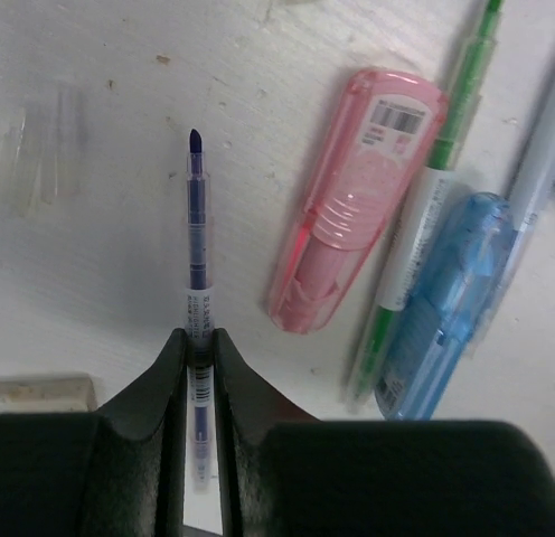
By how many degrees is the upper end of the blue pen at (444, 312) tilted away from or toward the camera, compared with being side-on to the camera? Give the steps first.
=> Ends: upper (500, 195); lower (392, 420)
Axis, lower to upper (right, down, forward): [0.26, -0.90, -0.35]
Result: toward by 20 deg
